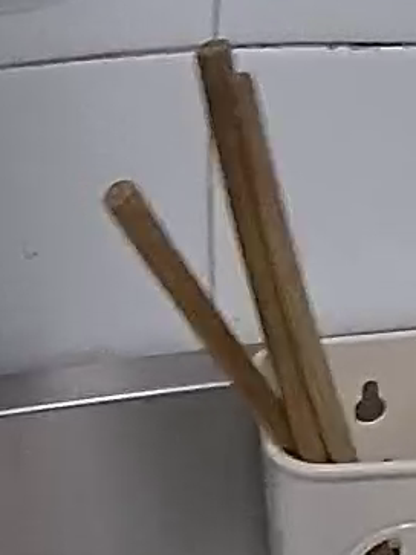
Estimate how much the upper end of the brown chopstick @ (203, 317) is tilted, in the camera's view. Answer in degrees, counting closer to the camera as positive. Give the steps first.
Ends: upper (113, 183); lower (298, 447)
Axis, lower to upper (right, down, forward): x=-0.45, y=-0.66, z=-0.60
Result: 40
